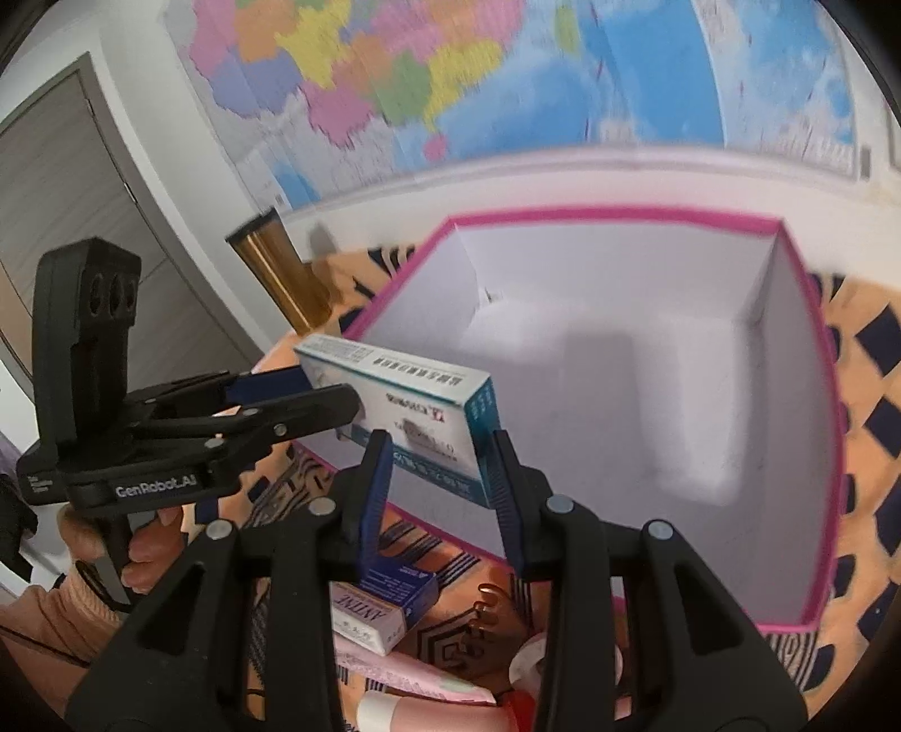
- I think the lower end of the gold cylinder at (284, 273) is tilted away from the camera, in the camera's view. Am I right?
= Yes
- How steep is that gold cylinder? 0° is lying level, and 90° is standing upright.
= 85 deg
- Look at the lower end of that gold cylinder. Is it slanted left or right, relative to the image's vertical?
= Right
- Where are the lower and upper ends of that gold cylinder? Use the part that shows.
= (322, 325) and (248, 220)
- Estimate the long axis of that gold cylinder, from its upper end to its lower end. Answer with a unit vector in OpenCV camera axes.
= x=0.30, y=0.61, z=0.73
